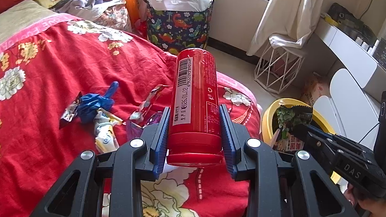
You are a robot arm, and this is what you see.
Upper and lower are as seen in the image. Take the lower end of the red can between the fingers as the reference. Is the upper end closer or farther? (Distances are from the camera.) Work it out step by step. Ends: upper (196, 48); lower (194, 167)
Axis, lower to upper (right, down, forward): (0.02, -0.89, 0.45)
Result: Farther
